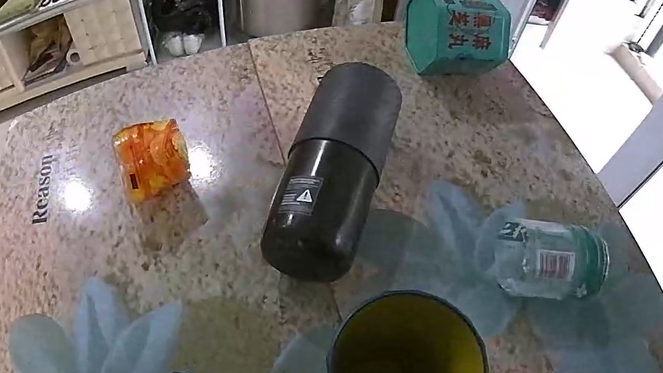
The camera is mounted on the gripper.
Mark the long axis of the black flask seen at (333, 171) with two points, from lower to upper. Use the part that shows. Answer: (302, 281) and (368, 63)
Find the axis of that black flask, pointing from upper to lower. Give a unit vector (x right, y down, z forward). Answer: x=-0.24, y=0.84, z=-0.49
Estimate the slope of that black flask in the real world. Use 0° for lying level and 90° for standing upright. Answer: 6°
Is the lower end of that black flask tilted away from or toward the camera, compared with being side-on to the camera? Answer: Toward
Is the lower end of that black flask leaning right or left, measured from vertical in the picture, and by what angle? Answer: 17° left
